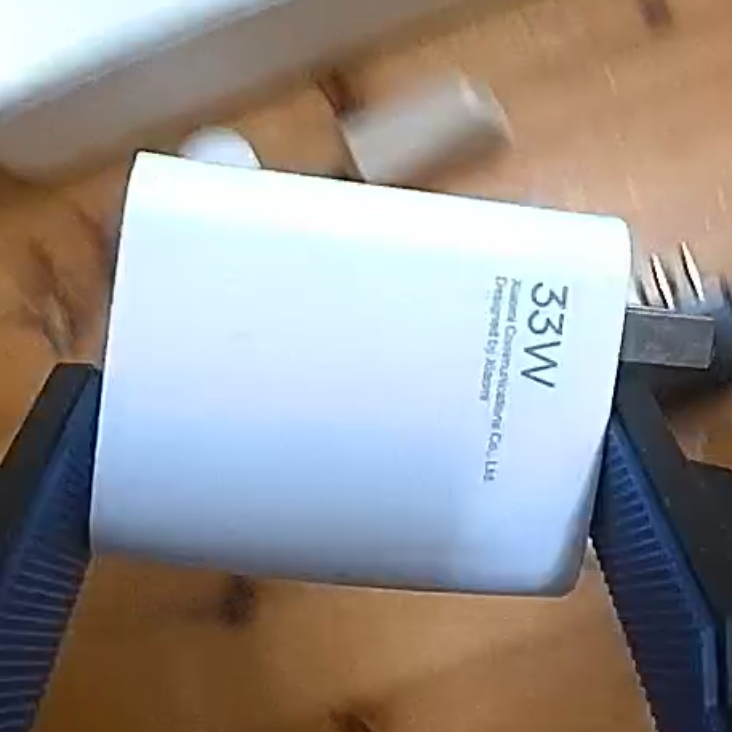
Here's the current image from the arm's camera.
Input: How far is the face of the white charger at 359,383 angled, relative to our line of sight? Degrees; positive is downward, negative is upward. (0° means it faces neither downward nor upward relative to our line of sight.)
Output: 7
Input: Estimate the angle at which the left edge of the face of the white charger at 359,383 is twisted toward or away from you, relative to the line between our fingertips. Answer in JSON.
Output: {"direction": "toward", "degrees": 3}
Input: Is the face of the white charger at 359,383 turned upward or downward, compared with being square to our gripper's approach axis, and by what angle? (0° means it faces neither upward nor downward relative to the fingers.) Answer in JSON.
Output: {"direction": "up", "degrees": 23}
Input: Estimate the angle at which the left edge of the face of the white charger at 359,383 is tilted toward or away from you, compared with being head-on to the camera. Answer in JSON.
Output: {"direction": "toward", "degrees": 6}
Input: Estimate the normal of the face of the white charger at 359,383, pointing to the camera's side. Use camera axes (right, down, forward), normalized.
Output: (0.10, 0.11, -0.99)
